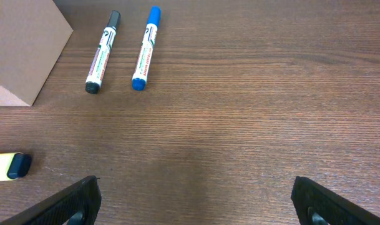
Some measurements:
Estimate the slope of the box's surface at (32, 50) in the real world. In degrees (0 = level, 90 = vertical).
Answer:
88 degrees.
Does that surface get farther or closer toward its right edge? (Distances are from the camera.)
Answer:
Farther.
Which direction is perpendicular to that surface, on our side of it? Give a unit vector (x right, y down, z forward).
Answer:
x=0.99, y=0.04, z=-0.12
